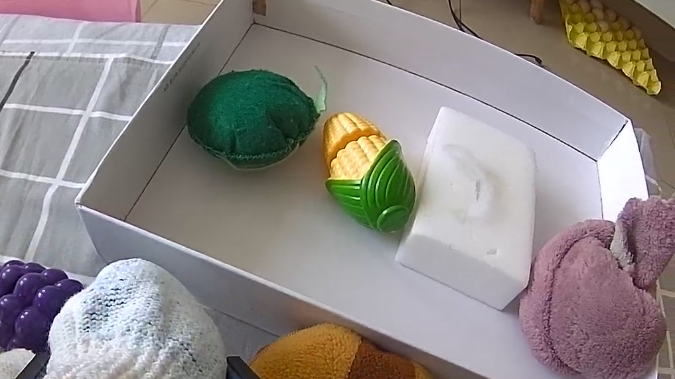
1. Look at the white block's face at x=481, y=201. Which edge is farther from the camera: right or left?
Right.
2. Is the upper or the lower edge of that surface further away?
Upper.
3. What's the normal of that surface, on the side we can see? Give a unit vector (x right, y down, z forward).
x=0.21, y=-0.58, z=-0.79
